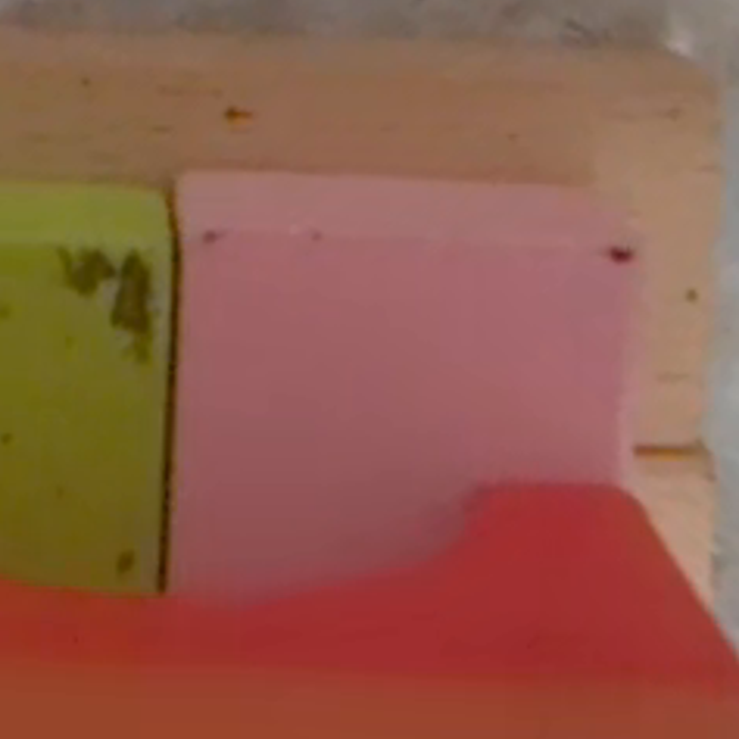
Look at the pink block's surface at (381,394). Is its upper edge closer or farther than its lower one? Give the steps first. Normal (right, down, forward): x=0.12, y=0.27, z=-0.96
Result: closer
